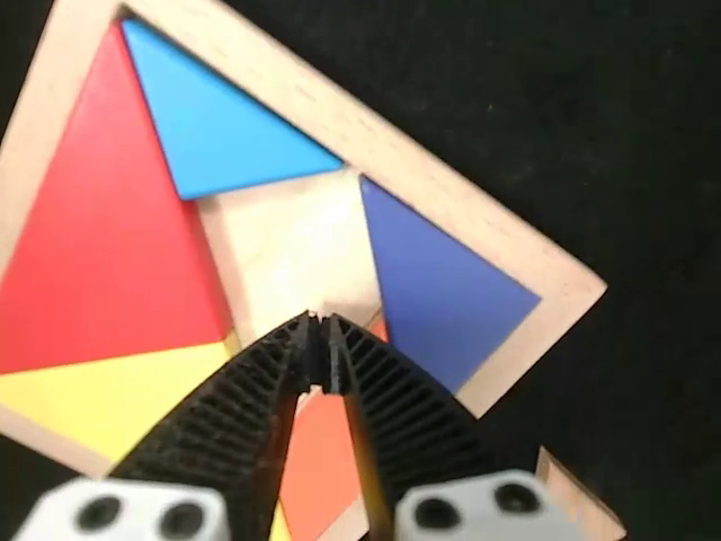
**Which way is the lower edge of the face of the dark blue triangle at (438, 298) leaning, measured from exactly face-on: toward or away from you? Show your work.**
Normal (right, down, forward): (-0.02, 0.38, -0.92)
Result: Away from me.

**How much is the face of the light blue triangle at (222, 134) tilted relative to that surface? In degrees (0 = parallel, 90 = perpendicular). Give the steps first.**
Normal (right, down, forward): (0.03, 0.38, -0.93)
Other normal: (-0.02, 0.38, -0.92)
Result: 3°.

